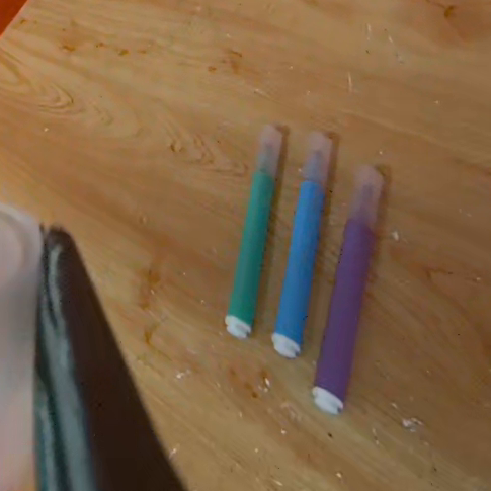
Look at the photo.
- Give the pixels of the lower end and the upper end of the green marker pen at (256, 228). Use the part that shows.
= (237, 337) and (274, 127)
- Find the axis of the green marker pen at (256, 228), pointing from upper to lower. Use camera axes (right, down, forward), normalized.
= [-0.25, 0.88, -0.40]
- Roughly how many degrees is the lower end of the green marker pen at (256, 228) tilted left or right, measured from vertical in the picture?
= Left by 10 deg.
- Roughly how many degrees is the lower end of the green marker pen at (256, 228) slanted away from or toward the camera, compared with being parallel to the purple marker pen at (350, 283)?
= Toward by 3 deg.
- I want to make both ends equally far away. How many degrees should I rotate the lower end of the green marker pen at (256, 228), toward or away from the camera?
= Turn it away from the camera by 25 deg.
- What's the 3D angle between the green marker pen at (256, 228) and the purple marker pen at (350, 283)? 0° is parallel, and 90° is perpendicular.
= 6 deg.
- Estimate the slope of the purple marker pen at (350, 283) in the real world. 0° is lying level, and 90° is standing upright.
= 1 deg.
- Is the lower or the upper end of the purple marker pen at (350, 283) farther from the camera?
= Upper.
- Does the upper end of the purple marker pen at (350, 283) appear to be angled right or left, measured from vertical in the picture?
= Right.
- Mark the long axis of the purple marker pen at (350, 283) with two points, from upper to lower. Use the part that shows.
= (373, 166) and (325, 411)
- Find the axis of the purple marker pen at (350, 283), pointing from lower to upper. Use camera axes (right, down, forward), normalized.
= [0.34, -0.87, 0.35]
